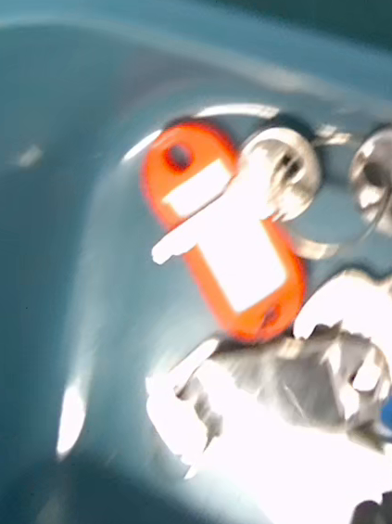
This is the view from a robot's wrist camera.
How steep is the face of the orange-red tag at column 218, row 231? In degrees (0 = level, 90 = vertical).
3°
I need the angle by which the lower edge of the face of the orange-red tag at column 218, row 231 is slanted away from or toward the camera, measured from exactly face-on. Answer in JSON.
{"direction": "away", "degrees": 8}
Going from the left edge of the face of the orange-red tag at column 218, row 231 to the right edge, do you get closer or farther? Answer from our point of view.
Closer
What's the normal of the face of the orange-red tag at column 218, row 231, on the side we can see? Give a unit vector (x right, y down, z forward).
x=-0.41, y=0.18, z=-0.90
